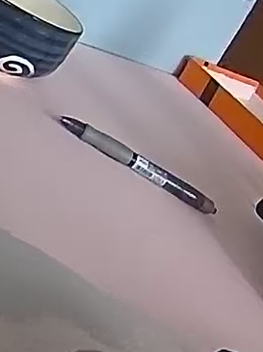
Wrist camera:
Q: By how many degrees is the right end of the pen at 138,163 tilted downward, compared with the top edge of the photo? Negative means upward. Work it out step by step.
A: Ends: right 215,211; left 59,117
Result: 31
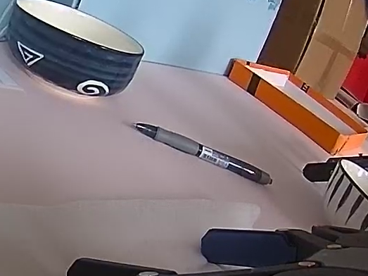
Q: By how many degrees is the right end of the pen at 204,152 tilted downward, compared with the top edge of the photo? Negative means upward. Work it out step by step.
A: Ends: right 271,181; left 135,125
Result: 22
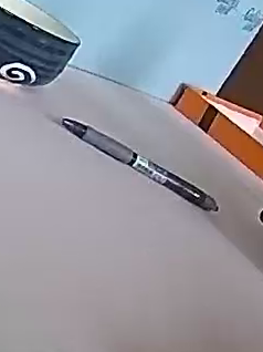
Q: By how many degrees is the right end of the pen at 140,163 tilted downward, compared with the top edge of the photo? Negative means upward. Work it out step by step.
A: Ends: right 217,209; left 61,119
Result: 30
